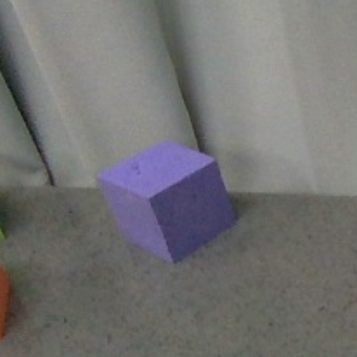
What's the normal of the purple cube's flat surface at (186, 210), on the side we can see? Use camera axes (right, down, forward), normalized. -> [0.59, 0.21, -0.78]
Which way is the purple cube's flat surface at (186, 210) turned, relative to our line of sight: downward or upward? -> down
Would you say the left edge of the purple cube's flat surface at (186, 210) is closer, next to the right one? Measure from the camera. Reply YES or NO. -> YES
